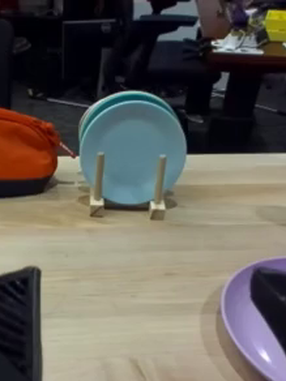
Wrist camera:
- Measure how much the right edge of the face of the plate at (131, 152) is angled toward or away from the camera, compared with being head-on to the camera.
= 6 deg away from the camera
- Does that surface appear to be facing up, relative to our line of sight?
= No
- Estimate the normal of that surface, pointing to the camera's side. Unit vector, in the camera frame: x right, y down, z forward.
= [0.12, 0.35, -0.93]
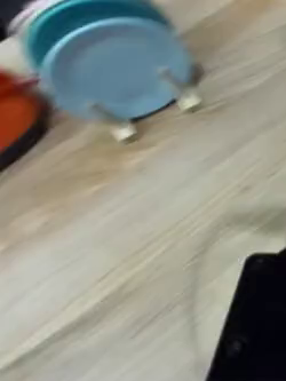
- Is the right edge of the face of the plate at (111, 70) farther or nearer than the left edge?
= Farther
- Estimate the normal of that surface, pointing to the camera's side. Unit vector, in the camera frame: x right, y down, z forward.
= [0.36, 0.79, -0.49]
